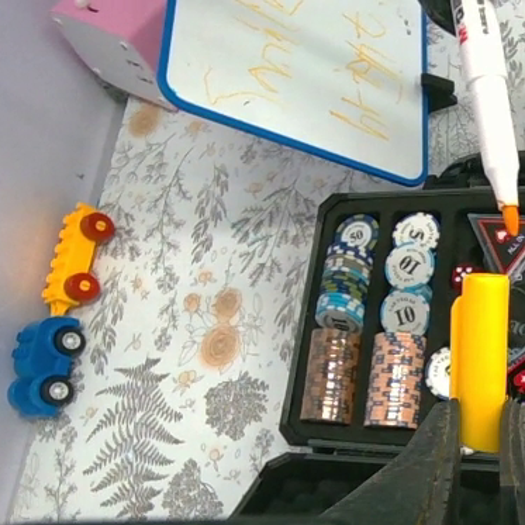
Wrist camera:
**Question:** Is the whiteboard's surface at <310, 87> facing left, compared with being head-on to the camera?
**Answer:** no

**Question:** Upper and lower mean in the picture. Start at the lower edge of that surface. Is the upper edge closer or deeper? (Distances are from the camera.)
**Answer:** deeper

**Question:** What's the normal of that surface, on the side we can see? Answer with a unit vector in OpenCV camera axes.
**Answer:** x=0.33, y=-0.35, z=-0.88

